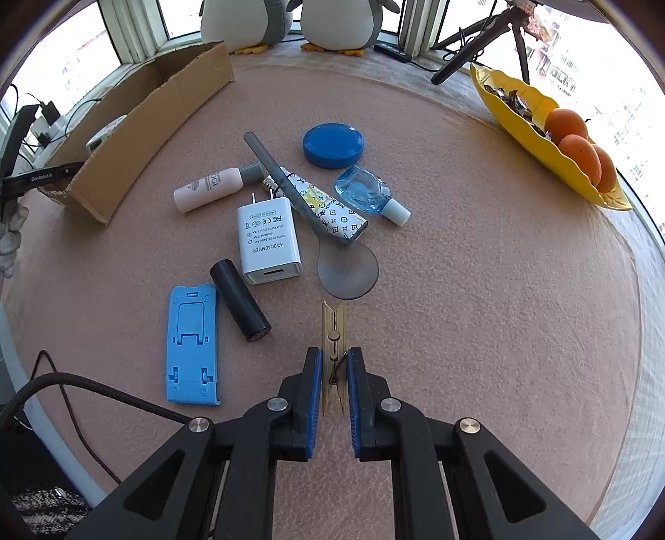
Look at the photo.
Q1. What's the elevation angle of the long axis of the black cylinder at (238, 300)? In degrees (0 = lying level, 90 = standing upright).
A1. 3°

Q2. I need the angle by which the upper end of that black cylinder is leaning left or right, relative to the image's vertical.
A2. left by 31°

